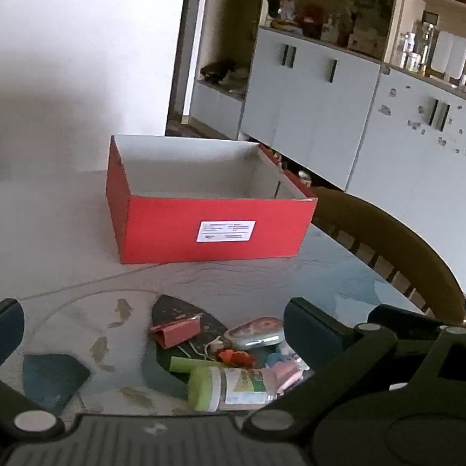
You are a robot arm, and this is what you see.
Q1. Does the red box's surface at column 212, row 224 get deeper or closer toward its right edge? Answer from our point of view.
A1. Deeper

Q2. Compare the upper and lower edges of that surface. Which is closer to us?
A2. The upper edge

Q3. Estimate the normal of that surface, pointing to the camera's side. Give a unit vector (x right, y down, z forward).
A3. [0.33, 0.63, -0.71]

